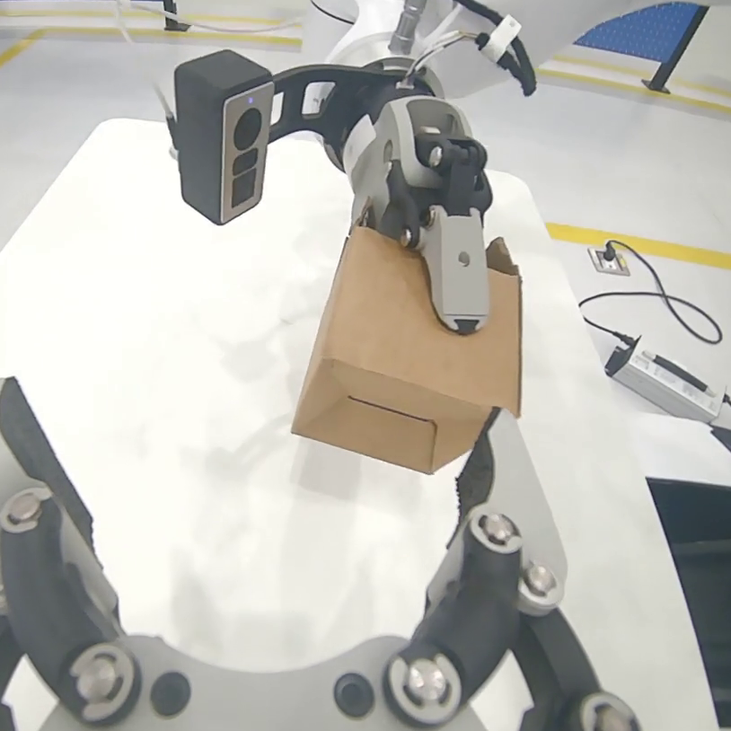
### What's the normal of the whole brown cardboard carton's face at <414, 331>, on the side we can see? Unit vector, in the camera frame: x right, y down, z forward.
x=0.28, y=-0.51, z=-0.81

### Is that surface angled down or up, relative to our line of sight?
Up.

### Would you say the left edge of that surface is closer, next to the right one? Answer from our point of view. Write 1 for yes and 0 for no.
1

